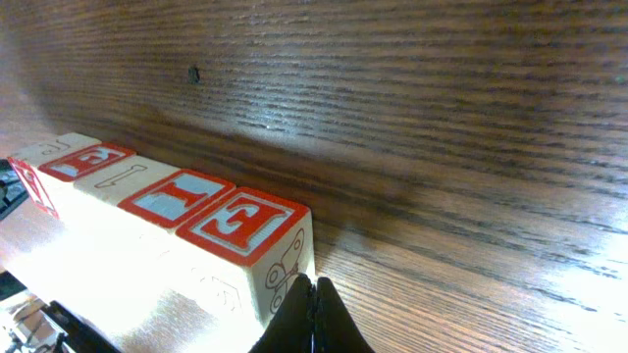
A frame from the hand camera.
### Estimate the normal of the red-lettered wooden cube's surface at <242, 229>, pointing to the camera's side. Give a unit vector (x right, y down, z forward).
[-0.05, -0.86, -0.51]

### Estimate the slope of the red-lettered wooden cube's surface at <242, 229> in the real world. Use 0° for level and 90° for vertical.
89 deg

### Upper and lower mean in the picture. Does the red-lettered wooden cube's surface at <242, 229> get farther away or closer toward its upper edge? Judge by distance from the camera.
Farther away

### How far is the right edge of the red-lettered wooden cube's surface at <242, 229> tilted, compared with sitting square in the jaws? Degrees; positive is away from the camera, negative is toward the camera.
-3

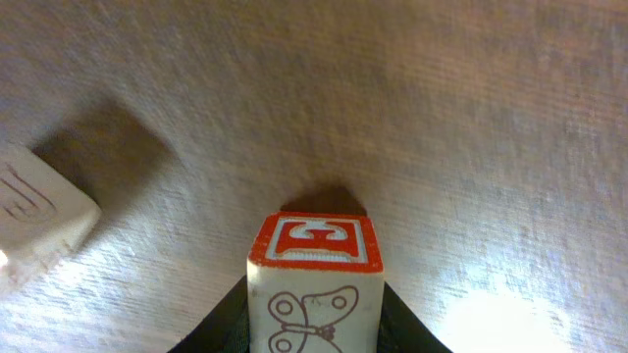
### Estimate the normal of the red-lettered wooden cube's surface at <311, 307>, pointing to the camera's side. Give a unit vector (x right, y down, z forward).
[-0.04, 0.29, -0.96]

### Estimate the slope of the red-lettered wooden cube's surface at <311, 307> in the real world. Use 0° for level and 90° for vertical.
3 deg

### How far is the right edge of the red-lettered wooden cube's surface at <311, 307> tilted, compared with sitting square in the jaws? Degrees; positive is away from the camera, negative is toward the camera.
-2

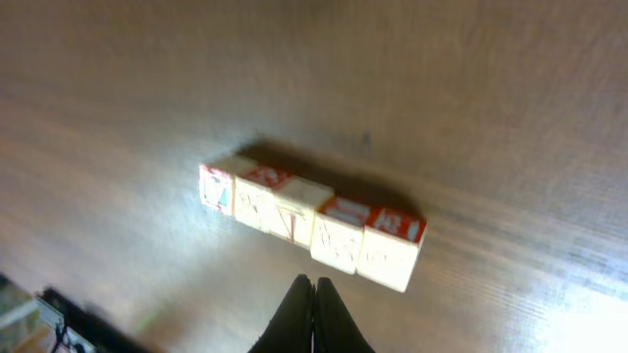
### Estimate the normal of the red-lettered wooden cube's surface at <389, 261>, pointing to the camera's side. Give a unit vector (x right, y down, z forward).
[-0.44, 0.32, -0.84]

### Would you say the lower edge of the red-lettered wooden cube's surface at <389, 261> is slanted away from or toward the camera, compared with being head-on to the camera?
Away

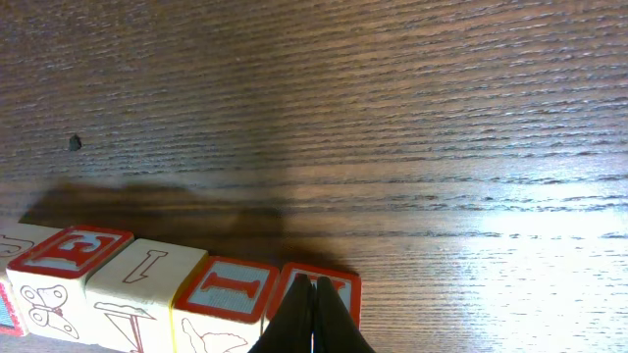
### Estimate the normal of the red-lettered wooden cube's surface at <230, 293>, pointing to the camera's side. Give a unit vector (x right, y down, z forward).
[0.08, -0.91, -0.41]

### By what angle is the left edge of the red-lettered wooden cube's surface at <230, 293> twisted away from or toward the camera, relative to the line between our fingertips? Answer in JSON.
{"direction": "toward", "degrees": 4}

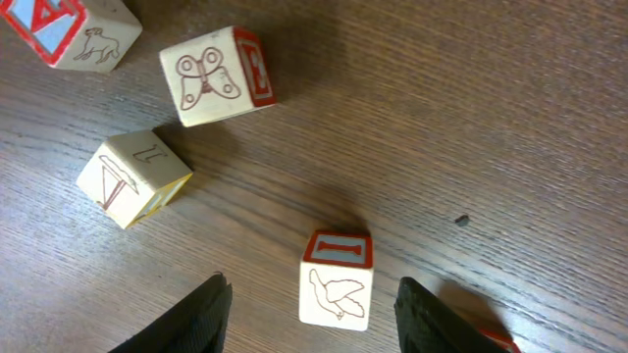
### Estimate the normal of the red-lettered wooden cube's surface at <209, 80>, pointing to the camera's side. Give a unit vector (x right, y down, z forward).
[-0.17, 0.28, -0.95]

